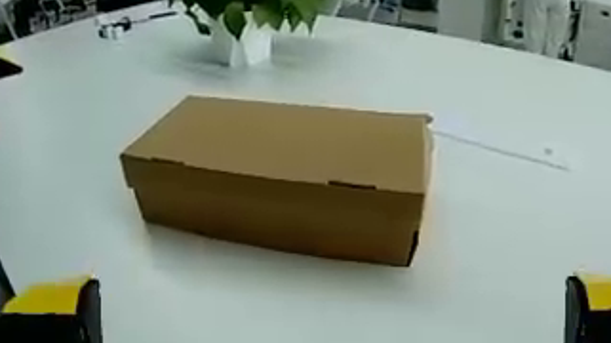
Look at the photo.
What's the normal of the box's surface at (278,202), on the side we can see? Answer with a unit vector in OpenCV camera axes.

(-0.24, 0.58, -0.78)

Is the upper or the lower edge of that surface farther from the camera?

lower

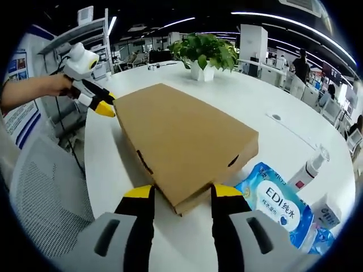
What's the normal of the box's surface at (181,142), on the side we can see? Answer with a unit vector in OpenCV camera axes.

(-0.05, -0.73, -0.69)

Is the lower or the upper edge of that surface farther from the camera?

upper

